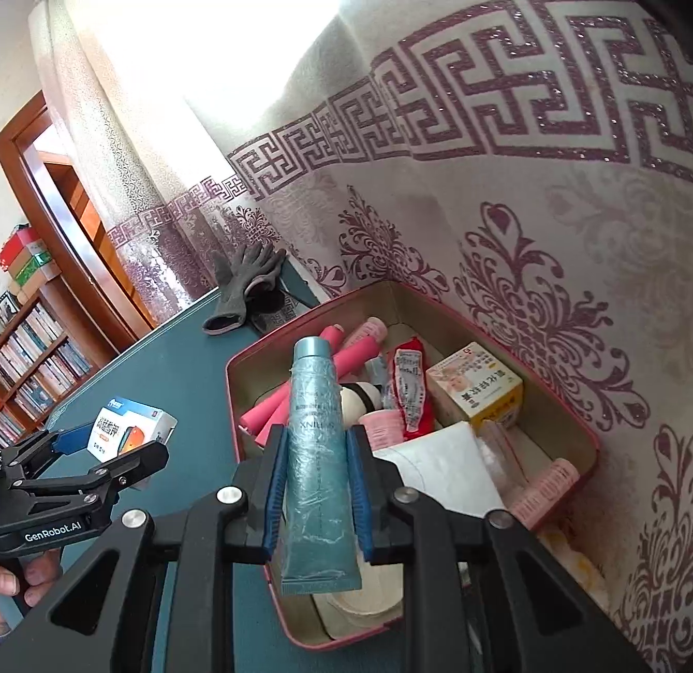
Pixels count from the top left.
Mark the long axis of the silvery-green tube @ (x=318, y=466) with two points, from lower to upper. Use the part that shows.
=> (x=320, y=594) and (x=316, y=336)
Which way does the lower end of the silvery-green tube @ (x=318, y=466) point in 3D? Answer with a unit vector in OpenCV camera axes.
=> x=0.08, y=0.64, z=-0.77
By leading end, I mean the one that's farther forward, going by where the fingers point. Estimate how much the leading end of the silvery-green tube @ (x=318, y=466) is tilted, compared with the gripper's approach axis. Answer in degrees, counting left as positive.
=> 1
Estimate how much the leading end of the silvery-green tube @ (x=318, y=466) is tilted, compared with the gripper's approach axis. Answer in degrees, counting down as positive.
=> -28
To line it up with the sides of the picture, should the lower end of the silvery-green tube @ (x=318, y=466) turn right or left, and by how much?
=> Turn it 1 deg left
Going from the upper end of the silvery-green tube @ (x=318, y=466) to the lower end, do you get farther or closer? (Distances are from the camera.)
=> Closer
